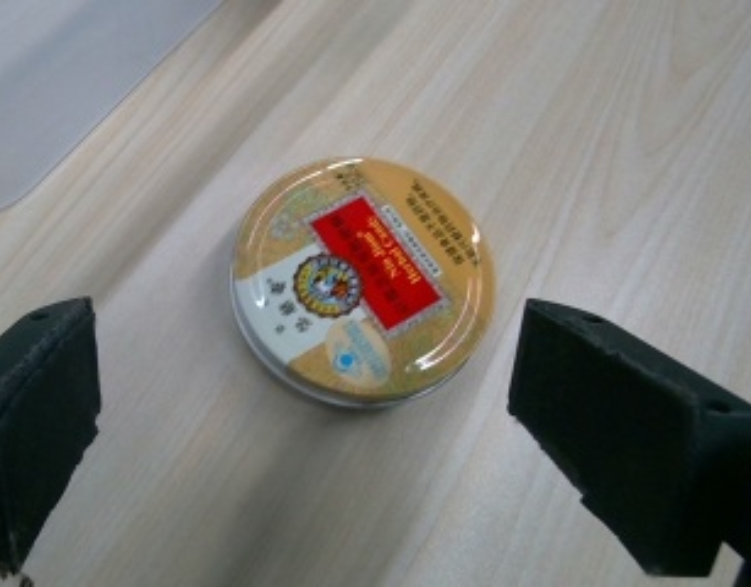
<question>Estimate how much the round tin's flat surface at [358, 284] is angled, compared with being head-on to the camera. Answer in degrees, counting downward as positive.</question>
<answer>-24</answer>
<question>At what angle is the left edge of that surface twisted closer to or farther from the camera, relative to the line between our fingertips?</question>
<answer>2° closer to the camera</answer>
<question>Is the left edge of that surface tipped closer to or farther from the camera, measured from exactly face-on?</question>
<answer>Closer to the camera</answer>
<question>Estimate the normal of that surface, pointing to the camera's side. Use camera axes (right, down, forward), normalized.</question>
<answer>[0.23, -0.39, -0.89]</answer>
